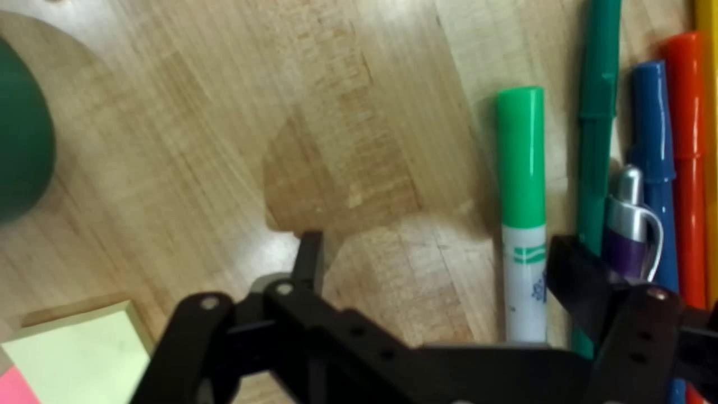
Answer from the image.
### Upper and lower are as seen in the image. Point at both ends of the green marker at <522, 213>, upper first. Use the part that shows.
<519, 87> and <525, 342>

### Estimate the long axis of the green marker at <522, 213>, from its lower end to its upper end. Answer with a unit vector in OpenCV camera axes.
(-0.14, -0.95, -0.29)

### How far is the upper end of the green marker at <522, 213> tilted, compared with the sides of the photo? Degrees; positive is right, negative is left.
-1

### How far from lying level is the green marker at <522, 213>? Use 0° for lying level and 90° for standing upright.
1°.

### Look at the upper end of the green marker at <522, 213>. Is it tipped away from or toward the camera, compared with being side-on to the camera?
Toward.

